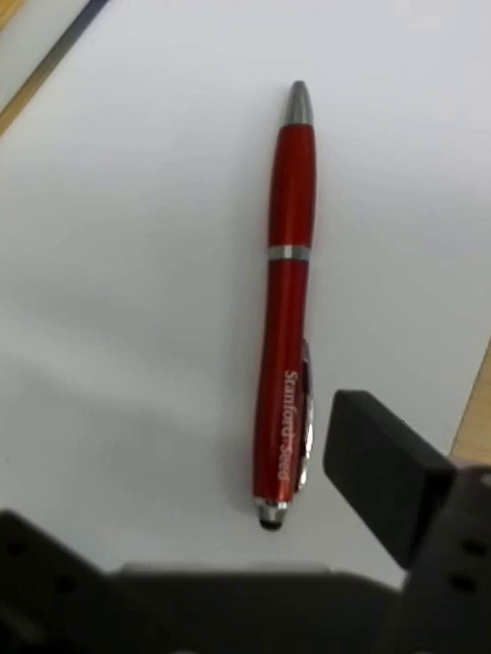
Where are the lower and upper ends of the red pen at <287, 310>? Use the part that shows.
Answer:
<278, 530> and <296, 82>
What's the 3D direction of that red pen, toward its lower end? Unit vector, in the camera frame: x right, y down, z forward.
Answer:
[-0.04, 0.99, -0.14]
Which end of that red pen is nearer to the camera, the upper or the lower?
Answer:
lower
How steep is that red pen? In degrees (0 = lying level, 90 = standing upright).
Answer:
0°
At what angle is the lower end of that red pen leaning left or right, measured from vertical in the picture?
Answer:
2° left
